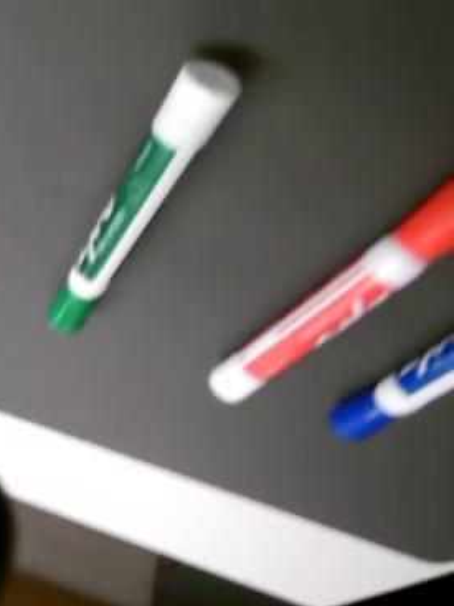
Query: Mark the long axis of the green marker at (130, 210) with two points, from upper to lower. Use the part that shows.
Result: (220, 65) and (56, 330)
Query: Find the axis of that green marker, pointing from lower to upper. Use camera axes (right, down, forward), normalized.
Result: (0.52, -0.58, -0.62)
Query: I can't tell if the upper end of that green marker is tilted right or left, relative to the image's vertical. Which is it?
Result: Right.
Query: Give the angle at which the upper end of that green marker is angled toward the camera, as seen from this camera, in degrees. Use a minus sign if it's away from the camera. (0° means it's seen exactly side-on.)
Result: 39
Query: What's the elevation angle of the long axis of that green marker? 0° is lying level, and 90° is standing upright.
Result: 1 deg.
